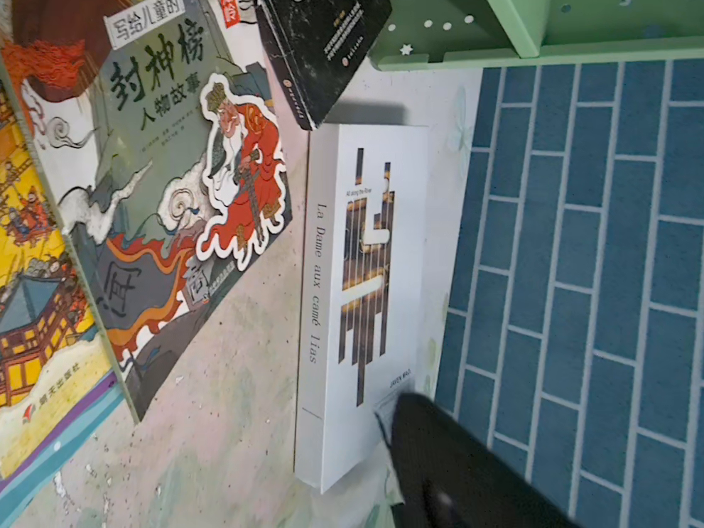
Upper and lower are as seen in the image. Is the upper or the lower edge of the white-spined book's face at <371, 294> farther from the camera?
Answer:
lower
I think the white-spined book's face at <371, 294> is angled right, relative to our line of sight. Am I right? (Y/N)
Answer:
Y
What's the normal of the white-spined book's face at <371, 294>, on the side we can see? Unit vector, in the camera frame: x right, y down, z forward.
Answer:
x=0.87, y=0.21, z=-0.44
